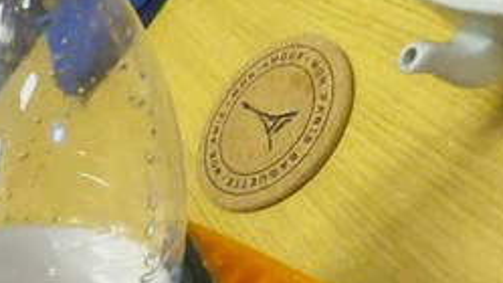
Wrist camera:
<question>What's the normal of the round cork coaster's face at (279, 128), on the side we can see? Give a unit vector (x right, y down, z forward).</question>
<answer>(-0.67, -0.39, -0.62)</answer>
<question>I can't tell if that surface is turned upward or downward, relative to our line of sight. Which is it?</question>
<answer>Upward.</answer>
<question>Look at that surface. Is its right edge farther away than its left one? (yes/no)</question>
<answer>No.</answer>
